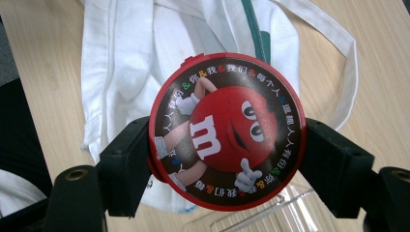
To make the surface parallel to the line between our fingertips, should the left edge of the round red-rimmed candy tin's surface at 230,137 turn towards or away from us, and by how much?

turn it away from us by 3°

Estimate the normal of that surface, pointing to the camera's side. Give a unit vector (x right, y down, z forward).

x=0.06, y=0.03, z=-1.00

